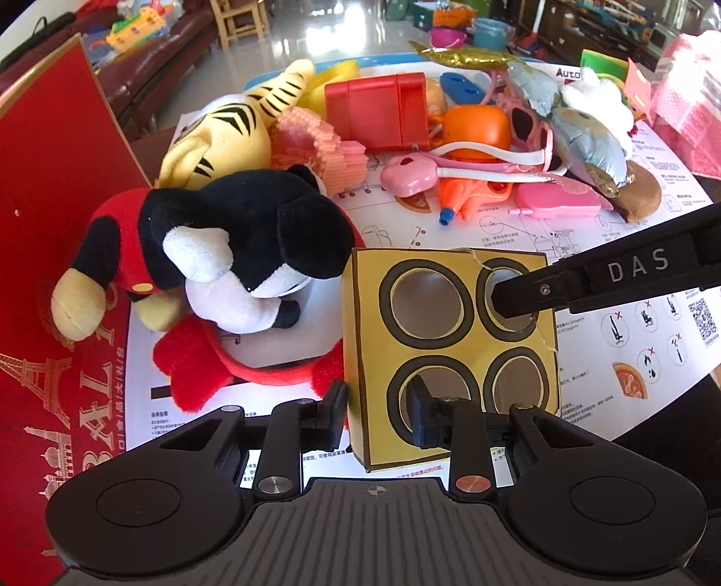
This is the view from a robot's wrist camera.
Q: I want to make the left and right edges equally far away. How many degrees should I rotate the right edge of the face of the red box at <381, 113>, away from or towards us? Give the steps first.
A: Normal (right, down, forward): x=-0.26, y=0.31, z=-0.91
Result: Turn it 12 degrees away from us
